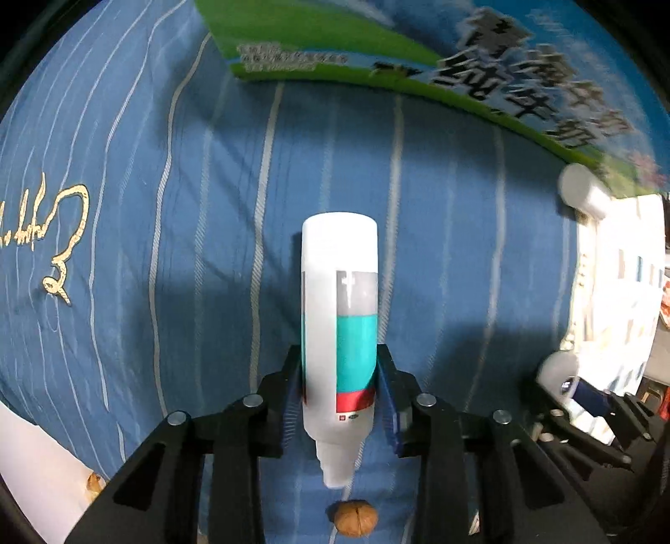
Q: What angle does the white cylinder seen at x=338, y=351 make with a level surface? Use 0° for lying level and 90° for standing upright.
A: 4 deg
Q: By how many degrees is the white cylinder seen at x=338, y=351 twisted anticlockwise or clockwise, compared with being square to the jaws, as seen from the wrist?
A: 0 deg
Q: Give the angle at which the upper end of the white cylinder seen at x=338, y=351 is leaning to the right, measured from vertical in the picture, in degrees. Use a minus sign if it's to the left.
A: 1
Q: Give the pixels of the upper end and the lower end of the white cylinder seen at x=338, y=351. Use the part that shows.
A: x=340, y=212 and x=336, y=488
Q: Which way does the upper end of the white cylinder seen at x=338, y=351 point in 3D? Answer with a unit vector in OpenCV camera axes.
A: [0.01, -1.00, 0.00]
